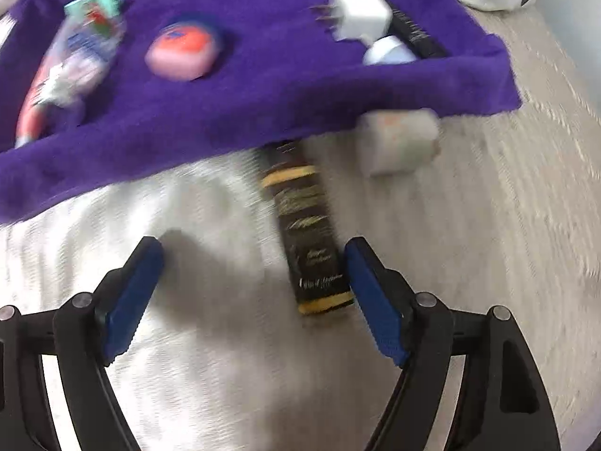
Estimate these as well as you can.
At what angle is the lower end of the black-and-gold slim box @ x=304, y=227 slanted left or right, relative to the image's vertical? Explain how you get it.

Ends: lower x=326, y=312; upper x=280, y=141
Result: 15° right

